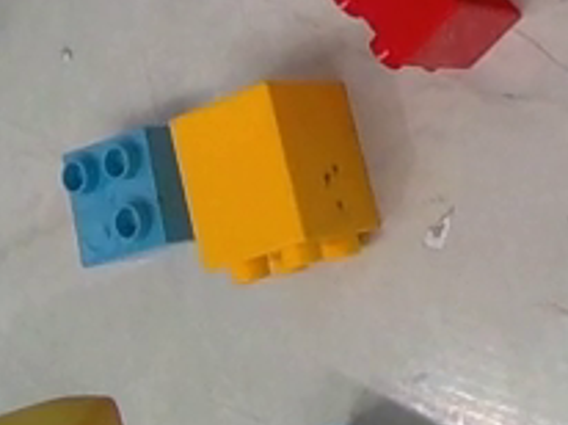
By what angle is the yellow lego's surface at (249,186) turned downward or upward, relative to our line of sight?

Down by 4 degrees

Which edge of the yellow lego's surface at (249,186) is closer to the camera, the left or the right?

Right

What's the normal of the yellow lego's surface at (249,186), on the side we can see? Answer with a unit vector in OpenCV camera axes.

x=-0.61, y=0.08, z=-0.79

